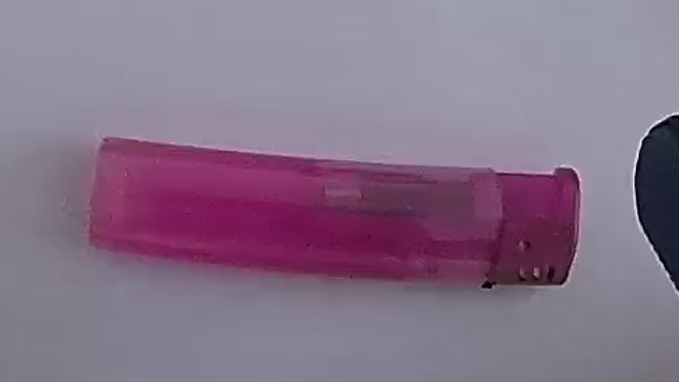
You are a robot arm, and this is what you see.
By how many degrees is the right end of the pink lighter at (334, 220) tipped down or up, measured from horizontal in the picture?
5° down
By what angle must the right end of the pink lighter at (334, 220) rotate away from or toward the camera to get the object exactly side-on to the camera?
turn it 2° toward the camera
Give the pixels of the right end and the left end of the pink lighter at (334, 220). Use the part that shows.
(577, 233) and (92, 188)
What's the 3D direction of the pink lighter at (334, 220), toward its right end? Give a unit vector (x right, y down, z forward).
x=0.99, y=0.10, z=0.04
